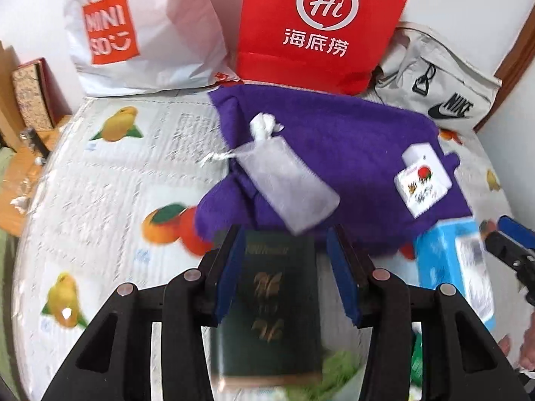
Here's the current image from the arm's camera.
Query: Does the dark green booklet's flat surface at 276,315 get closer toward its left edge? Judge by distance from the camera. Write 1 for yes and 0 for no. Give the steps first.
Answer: Normal (right, down, forward): (0.15, -0.43, -0.89)
Result: 1
